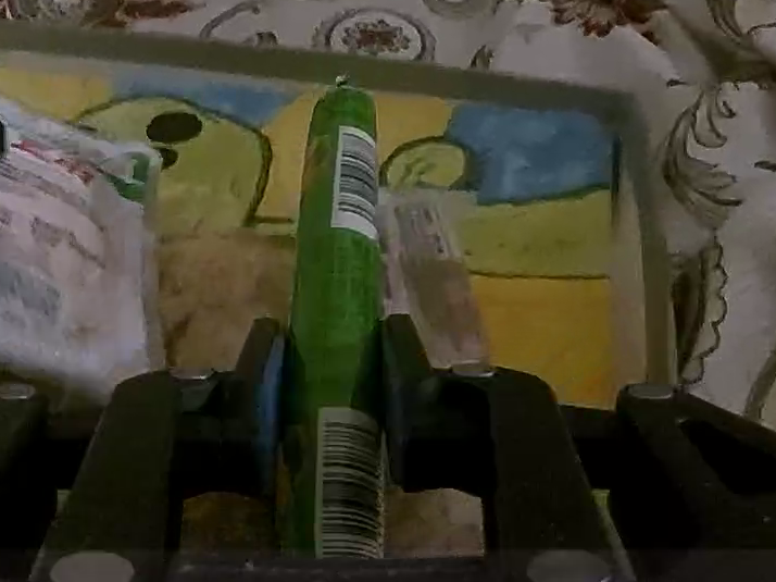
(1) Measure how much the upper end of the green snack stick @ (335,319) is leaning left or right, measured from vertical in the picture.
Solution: 3° right
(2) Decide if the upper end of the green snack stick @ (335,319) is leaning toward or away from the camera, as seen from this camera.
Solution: Away from the camera
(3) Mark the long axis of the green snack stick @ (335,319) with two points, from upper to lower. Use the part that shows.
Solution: (346,82) and (323,555)
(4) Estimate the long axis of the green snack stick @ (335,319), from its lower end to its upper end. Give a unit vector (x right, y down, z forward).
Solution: [-0.01, -0.76, 0.65]
